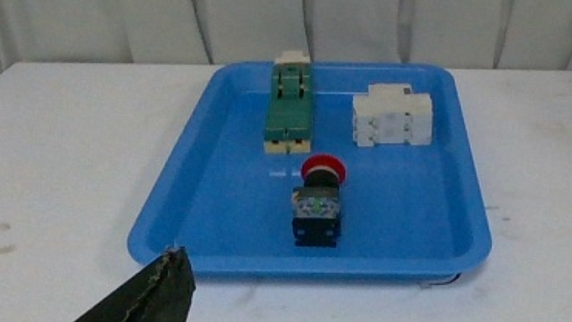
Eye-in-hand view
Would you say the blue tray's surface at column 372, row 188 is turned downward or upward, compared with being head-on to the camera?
upward

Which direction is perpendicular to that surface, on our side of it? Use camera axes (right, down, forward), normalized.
x=-0.04, y=-0.83, z=-0.55

